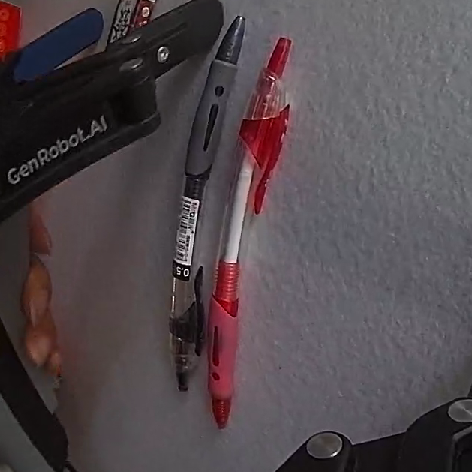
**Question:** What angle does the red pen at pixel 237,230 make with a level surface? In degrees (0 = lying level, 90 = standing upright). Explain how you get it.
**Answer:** Ends: upper 293,40; lower 218,427
Axis, lower to upper (right, down, forward): x=0.21, y=-0.95, z=-0.24
Up: x=-0.66, y=0.07, z=-0.75
Result: 2°

